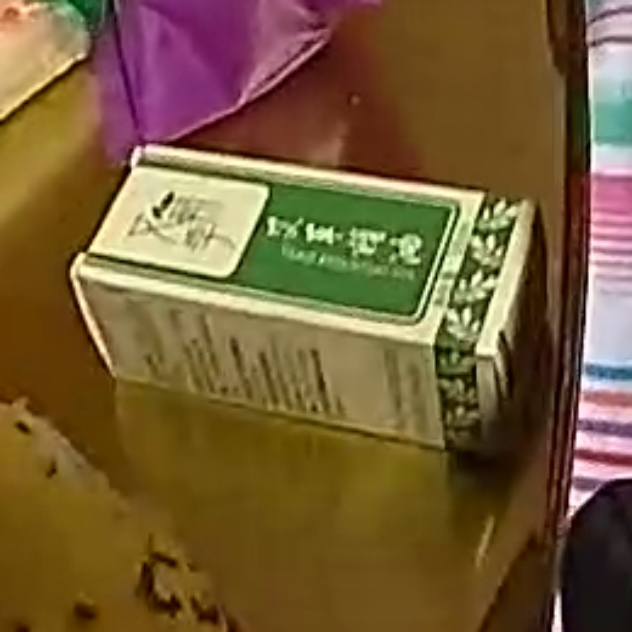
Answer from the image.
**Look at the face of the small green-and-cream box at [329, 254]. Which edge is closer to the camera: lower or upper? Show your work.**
Normal (right, down, forward): (-0.16, -0.53, -0.83)
Result: The lower edge

